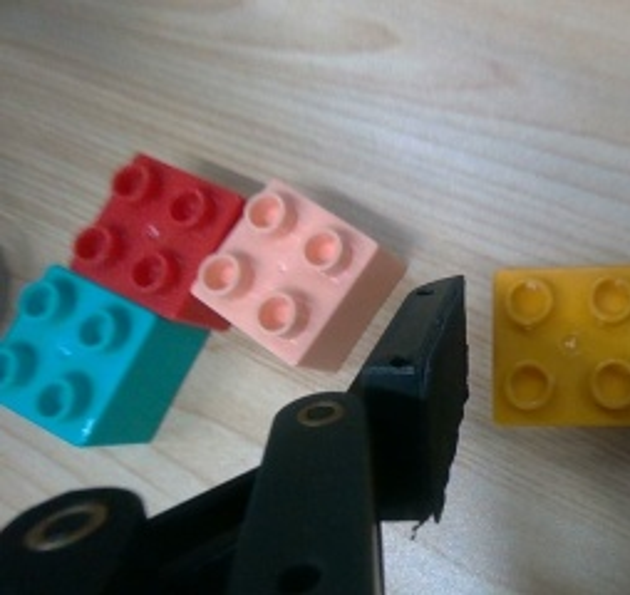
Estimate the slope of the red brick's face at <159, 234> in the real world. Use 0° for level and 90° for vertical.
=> 3 deg
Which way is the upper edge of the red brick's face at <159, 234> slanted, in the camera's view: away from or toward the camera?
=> Away
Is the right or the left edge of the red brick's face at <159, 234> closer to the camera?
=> Right
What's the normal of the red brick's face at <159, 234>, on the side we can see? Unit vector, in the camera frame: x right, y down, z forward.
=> (-0.44, -0.18, -0.88)
